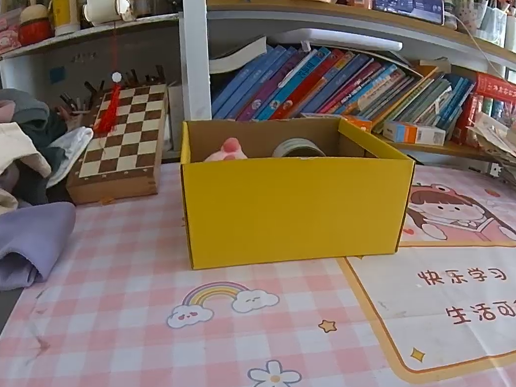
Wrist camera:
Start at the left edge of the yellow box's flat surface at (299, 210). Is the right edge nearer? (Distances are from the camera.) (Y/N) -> N
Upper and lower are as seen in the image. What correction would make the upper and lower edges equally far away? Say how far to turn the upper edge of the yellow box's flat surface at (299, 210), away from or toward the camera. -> Turn it away from the camera by 27°
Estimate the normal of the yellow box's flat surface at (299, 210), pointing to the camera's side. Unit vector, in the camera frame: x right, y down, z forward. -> x=0.17, y=0.39, z=-0.90
